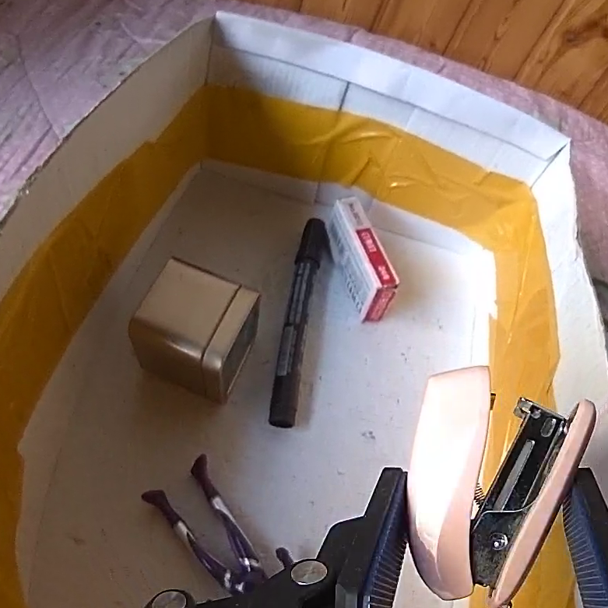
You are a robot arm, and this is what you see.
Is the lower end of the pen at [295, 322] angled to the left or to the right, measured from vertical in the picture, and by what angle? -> to the left by 10 degrees
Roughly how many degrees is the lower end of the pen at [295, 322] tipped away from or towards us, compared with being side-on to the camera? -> towards us by 32 degrees
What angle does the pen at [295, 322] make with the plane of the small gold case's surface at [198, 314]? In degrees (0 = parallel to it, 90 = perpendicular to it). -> 2 degrees
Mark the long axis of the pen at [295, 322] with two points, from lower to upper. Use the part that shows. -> [281, 427] and [316, 218]
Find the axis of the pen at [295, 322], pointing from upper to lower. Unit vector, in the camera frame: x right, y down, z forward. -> [-0.14, 0.83, -0.54]
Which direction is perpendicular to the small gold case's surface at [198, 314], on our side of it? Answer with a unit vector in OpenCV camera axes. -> [0.12, -0.50, -0.86]
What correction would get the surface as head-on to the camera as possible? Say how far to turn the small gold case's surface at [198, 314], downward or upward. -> turn it downward by 29 degrees
